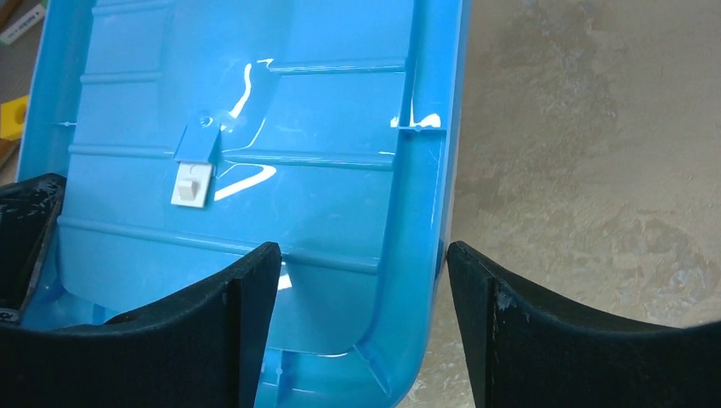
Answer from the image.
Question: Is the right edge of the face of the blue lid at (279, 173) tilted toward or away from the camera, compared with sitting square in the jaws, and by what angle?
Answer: toward by 17 deg

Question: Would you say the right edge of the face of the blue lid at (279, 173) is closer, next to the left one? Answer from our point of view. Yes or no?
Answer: yes

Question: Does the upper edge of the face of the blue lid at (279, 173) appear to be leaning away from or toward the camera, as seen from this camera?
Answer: away

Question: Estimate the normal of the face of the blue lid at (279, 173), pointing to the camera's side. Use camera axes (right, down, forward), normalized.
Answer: x=-0.32, y=-0.10, z=-0.94

